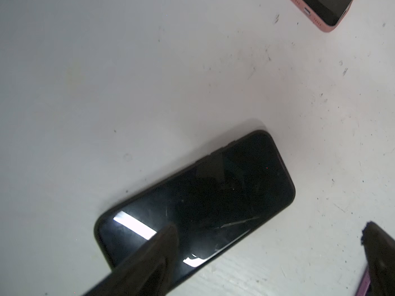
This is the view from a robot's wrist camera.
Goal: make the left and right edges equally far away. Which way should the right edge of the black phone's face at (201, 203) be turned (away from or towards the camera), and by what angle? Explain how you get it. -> Normal (right, down, forward): [-0.05, 0.05, -1.00]
Result: Turn it 1 degree away from the camera
